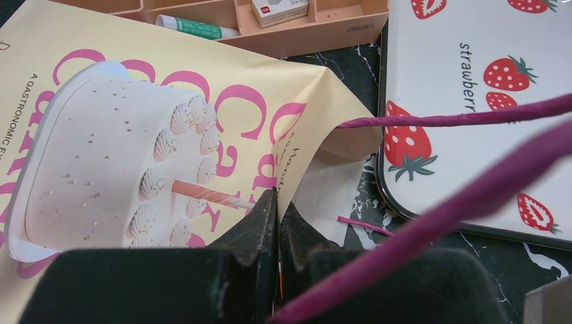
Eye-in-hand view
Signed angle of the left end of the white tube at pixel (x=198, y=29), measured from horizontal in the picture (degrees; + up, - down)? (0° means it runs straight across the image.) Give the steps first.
Ends: left (x=156, y=21); right (x=238, y=36)
Result: 11
